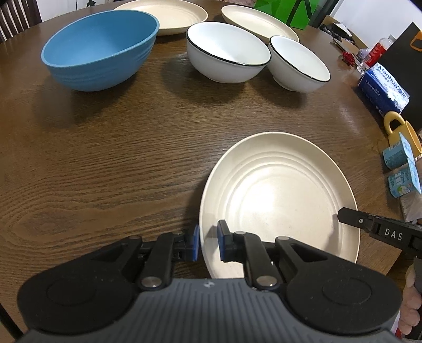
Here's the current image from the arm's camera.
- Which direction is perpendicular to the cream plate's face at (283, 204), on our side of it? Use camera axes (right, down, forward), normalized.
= [0.22, -0.37, -0.90]
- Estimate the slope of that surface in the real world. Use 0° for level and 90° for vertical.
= 1°
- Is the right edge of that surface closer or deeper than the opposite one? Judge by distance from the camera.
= deeper
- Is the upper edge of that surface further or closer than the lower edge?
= further
